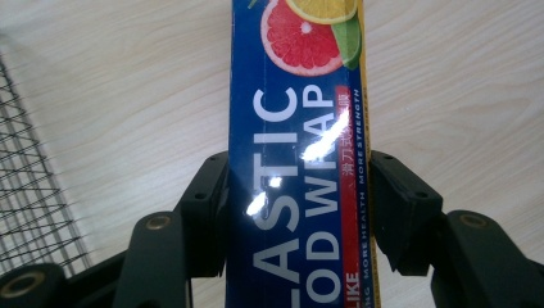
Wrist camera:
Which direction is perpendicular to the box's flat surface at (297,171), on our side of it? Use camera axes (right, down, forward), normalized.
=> [-0.04, -0.21, -0.98]
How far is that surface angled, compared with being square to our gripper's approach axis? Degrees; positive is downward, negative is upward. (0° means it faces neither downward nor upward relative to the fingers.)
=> -30
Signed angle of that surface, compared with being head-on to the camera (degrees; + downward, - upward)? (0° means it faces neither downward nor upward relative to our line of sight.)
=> -9
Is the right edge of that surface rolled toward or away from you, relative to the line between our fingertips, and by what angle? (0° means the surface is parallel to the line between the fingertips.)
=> Toward by 2 deg
